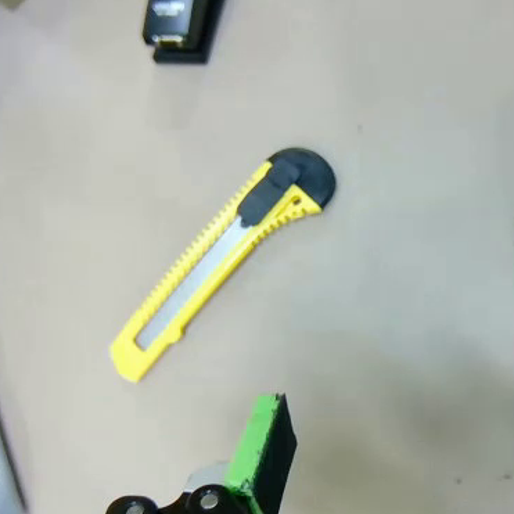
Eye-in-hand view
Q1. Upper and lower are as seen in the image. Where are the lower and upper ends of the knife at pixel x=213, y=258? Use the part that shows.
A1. x=116, y=372 and x=316, y=151

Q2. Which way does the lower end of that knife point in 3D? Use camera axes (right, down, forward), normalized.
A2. [-0.68, 0.72, 0.12]

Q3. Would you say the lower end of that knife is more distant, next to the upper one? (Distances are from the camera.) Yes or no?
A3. yes

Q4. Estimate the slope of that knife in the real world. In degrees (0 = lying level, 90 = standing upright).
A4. 5 deg

